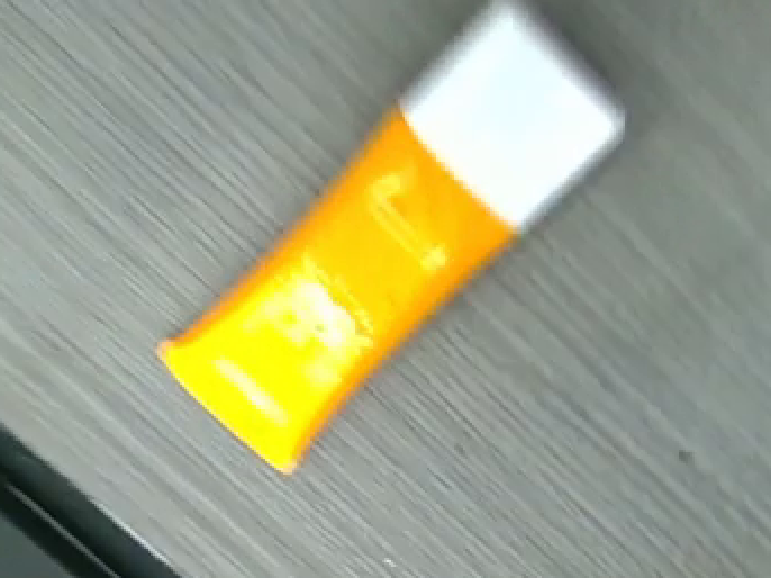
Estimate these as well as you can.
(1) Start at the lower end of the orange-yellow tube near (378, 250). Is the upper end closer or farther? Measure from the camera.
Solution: Closer
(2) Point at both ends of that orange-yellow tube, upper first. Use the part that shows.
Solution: (564, 51) and (219, 420)
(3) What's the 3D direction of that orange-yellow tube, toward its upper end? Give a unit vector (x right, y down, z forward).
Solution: [0.64, -0.63, -0.43]
